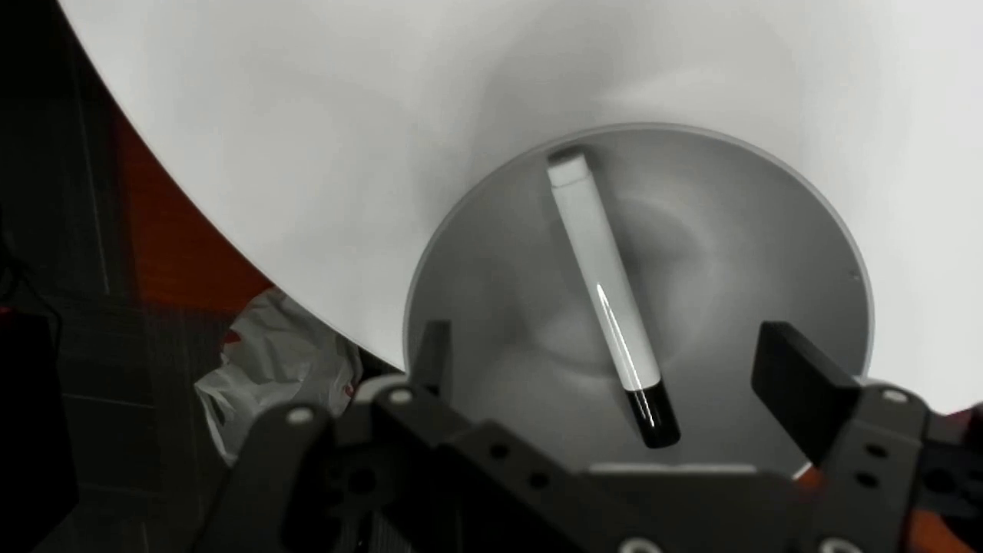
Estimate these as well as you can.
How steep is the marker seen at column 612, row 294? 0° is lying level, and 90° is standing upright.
1 deg
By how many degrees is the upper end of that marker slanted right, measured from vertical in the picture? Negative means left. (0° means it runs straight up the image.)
-19
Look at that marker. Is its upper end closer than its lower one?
yes
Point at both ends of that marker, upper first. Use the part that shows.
column 561, row 151 and column 665, row 446
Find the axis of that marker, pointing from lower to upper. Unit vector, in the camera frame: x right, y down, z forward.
[-0.37, -0.87, -0.33]
